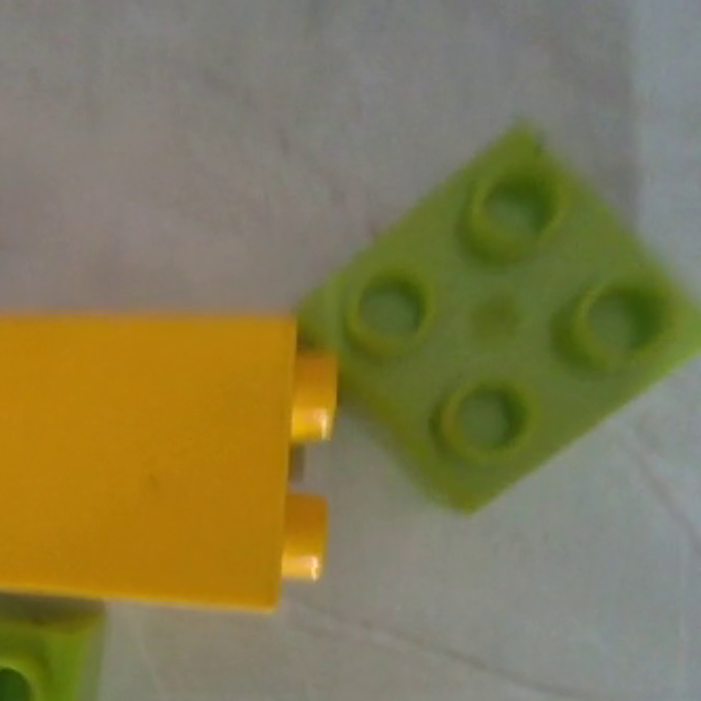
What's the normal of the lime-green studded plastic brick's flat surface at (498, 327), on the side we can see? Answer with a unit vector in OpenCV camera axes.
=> x=0.05, y=-0.14, z=-0.99
